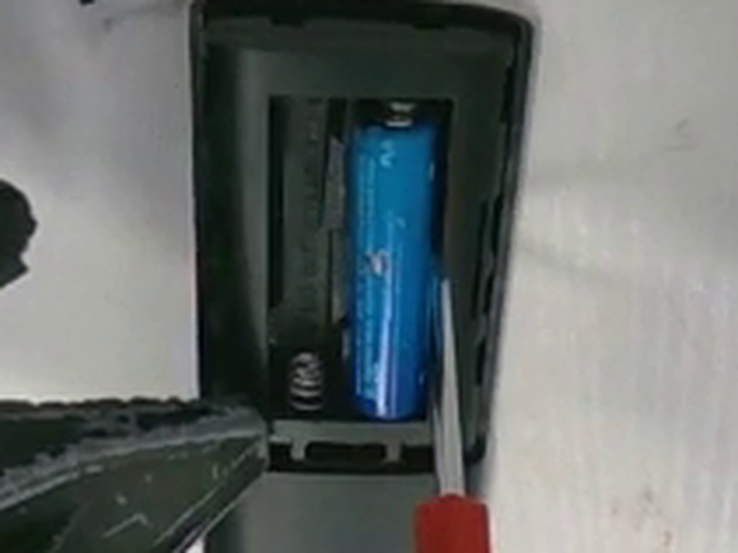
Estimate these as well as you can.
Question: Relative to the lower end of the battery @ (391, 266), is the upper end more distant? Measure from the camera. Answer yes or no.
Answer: No

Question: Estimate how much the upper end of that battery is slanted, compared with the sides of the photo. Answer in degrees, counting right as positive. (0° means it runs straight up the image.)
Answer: 1

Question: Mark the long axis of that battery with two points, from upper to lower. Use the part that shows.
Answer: (394, 109) and (389, 418)

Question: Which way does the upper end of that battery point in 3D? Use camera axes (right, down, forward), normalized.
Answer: (0.01, -0.91, -0.41)

